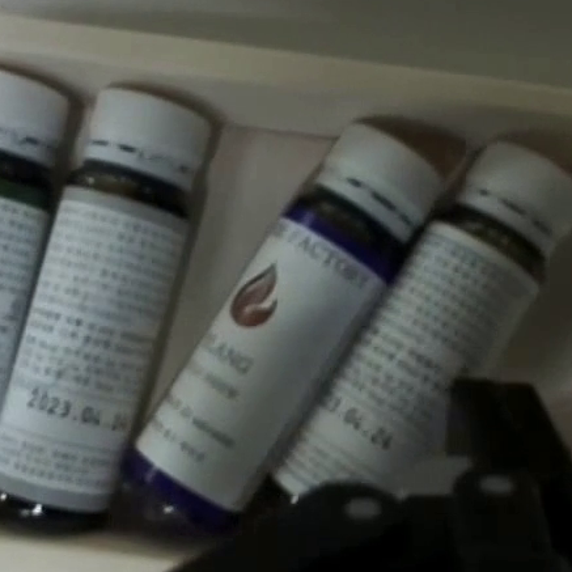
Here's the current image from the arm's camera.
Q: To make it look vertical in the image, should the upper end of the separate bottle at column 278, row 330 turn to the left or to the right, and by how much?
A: turn it left by 31 degrees
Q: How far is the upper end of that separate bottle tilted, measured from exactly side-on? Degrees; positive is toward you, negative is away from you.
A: -1
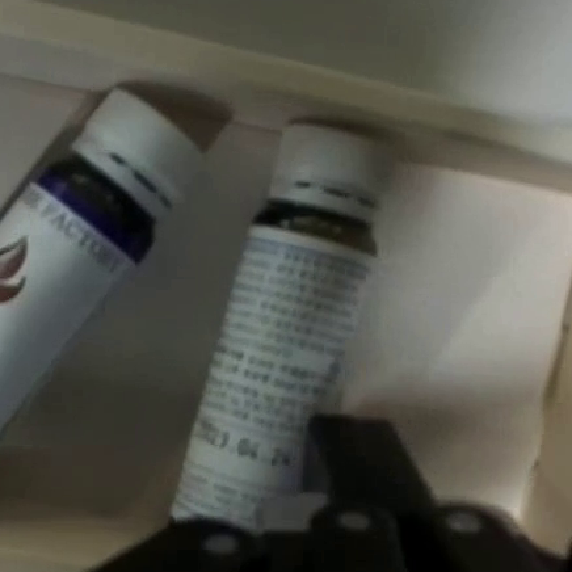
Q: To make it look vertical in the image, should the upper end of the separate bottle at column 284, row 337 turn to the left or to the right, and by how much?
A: turn it left by 18 degrees
